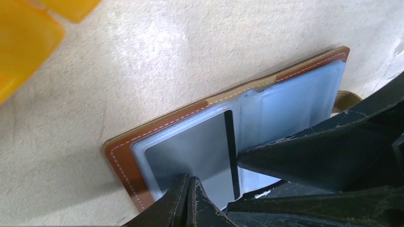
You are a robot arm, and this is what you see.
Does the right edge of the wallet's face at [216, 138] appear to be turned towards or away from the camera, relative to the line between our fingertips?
away
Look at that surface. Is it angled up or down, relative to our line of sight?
down
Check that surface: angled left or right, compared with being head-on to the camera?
right
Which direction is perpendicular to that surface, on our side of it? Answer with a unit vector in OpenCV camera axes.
[0.42, 0.47, -0.78]
